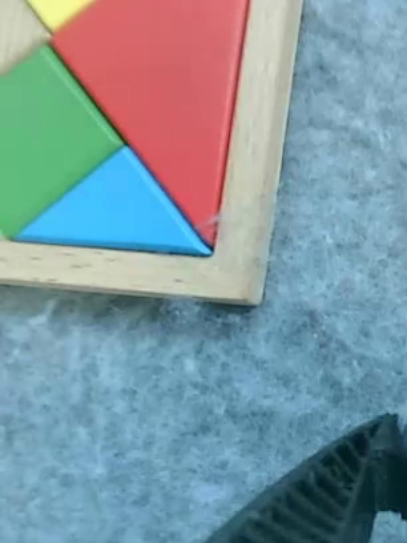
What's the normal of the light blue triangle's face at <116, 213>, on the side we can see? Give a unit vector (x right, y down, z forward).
(-0.42, -0.18, -0.89)
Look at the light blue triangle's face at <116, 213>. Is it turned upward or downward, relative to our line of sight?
Upward.
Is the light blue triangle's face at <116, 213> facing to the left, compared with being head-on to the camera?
Yes.
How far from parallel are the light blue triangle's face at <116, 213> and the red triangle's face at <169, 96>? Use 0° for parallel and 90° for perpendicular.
2°.
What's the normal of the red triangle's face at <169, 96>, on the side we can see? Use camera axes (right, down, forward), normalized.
(-0.40, -0.21, -0.89)
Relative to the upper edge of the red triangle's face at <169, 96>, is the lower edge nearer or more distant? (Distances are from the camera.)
Nearer.
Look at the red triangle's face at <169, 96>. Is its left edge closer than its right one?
No.
